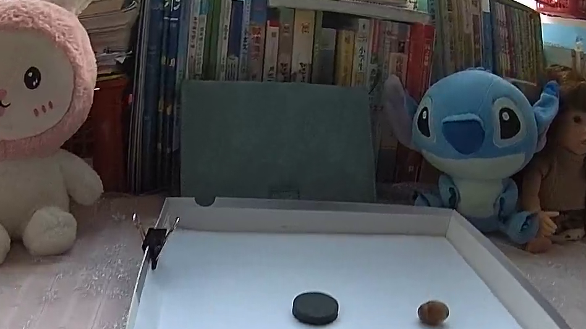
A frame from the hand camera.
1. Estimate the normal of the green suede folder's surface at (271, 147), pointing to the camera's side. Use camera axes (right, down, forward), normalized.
x=0.25, y=-0.21, z=-0.94
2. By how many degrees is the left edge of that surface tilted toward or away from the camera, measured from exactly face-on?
12 degrees toward the camera
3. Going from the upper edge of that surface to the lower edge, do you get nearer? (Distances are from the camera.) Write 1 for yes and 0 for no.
1
